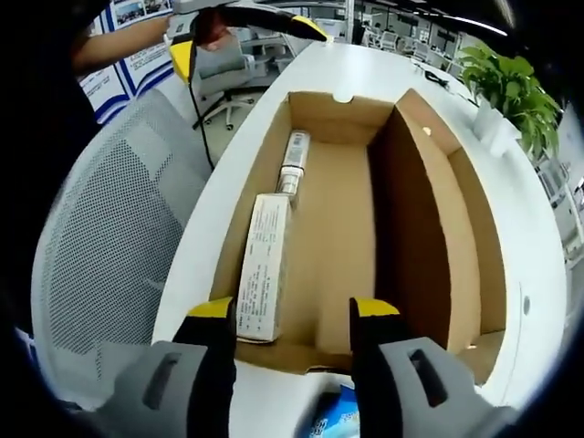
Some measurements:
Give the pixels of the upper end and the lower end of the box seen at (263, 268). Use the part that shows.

(272, 193) and (256, 341)

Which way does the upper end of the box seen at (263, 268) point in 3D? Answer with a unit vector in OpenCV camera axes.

x=0.05, y=-0.87, z=0.49

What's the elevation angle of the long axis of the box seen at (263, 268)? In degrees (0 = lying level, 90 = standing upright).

0°.

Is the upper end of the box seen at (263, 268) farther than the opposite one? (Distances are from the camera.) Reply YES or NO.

YES

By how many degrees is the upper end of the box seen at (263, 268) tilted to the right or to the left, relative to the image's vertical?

6° right.

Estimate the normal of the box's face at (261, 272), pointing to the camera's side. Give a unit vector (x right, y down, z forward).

x=-0.01, y=-0.49, z=-0.87

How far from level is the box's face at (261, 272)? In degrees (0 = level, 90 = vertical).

3°.

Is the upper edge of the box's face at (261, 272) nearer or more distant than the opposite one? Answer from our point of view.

More distant.

